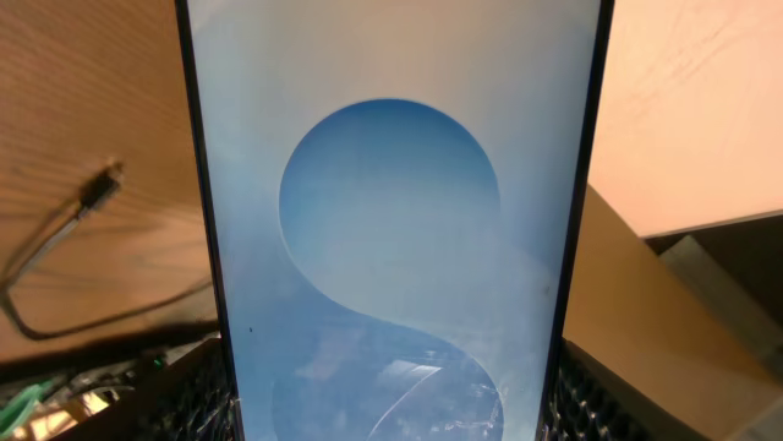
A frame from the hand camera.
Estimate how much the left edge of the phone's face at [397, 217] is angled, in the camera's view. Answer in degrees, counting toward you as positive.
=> 1
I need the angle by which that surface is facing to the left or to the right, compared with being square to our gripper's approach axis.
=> Right by 1 degree
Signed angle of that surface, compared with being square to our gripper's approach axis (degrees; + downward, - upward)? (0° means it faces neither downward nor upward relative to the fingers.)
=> -11
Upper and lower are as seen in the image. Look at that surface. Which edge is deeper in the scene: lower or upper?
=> Lower
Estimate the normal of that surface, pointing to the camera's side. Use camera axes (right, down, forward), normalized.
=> (0.00, 0.26, -0.96)
